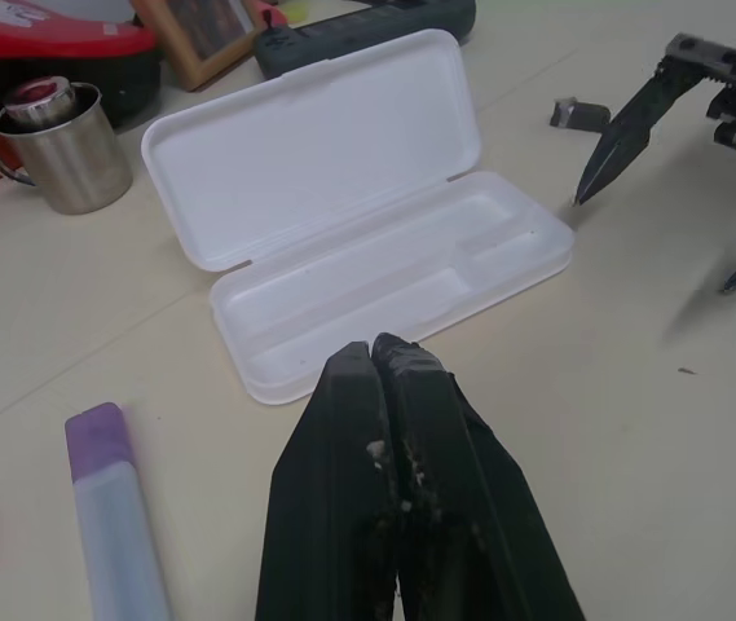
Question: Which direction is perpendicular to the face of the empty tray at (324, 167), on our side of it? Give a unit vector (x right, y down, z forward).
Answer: [0.38, 0.27, -0.88]

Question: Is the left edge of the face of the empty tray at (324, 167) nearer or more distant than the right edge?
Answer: nearer

